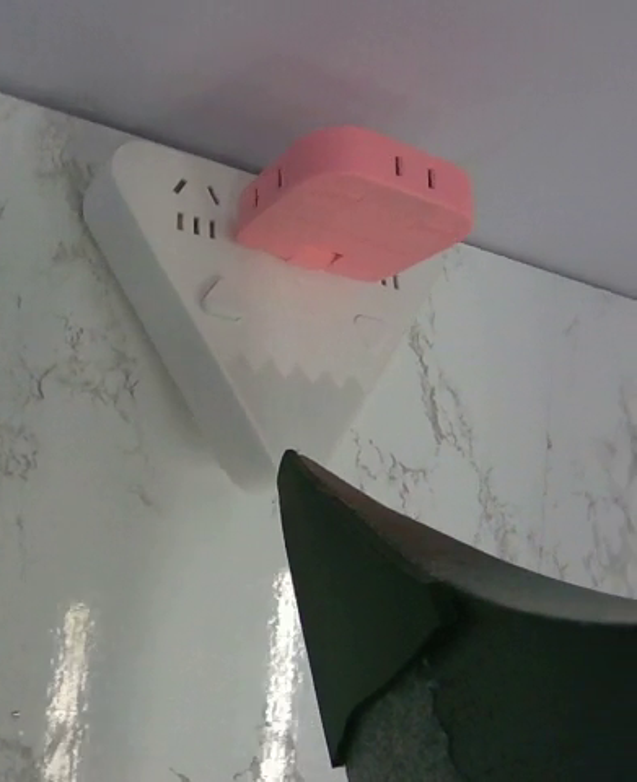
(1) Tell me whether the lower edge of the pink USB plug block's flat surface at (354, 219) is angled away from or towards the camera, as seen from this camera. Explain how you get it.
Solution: Normal (right, down, forward): x=-0.07, y=0.96, z=-0.28
Result: away from the camera
